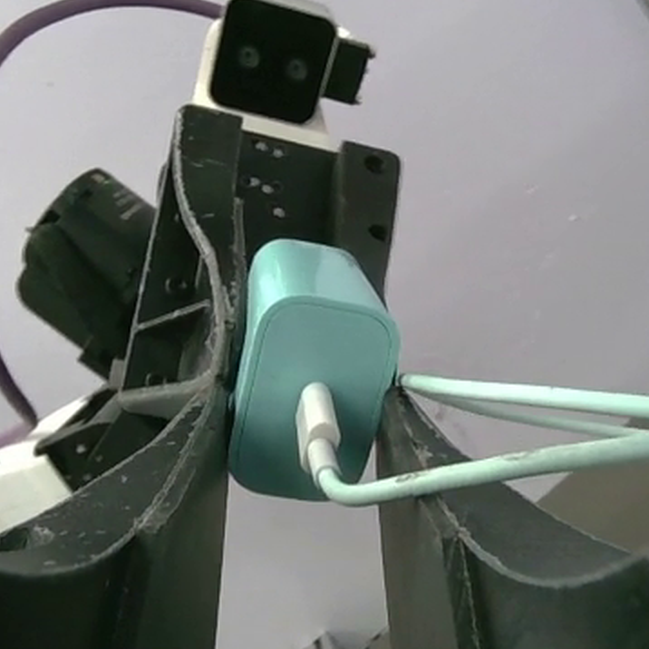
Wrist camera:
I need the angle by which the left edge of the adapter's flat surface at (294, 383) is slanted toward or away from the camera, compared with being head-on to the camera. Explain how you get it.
Normal (right, down, forward): x=0.07, y=0.31, z=-0.95
Result: 2° toward the camera
